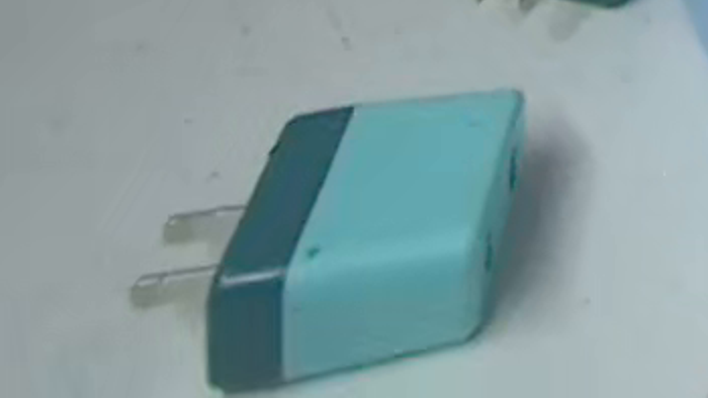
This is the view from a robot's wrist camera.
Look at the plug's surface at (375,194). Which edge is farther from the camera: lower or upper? The upper edge.
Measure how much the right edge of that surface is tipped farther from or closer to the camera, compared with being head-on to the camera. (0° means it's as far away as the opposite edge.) 10° closer to the camera.
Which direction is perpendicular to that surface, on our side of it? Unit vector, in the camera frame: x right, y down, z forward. [-0.13, -0.67, -0.73]
